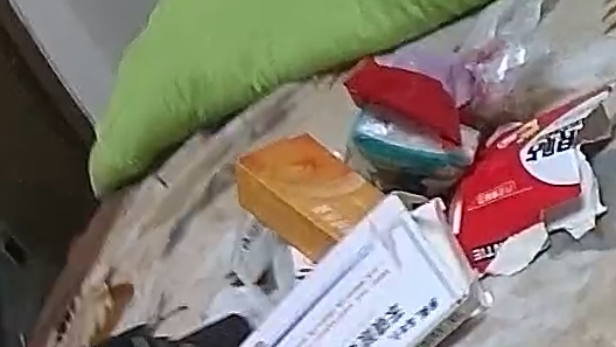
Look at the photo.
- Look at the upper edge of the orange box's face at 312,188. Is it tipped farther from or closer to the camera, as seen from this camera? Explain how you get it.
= Normal (right, down, forward): x=-0.09, y=-0.85, z=-0.52
Result: farther from the camera
